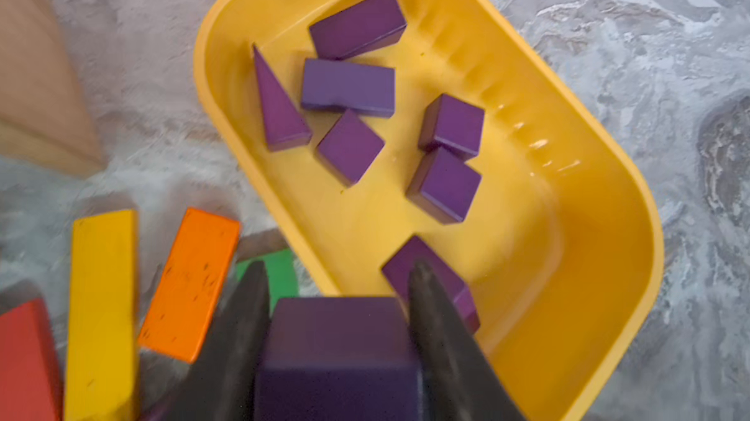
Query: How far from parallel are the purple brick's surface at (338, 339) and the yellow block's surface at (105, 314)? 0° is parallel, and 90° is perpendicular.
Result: 73 degrees
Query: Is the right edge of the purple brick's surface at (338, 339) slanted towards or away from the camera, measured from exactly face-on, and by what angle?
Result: Towards the camera by 1 degree
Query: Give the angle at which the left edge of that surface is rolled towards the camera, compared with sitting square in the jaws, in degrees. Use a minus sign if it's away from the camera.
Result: 0
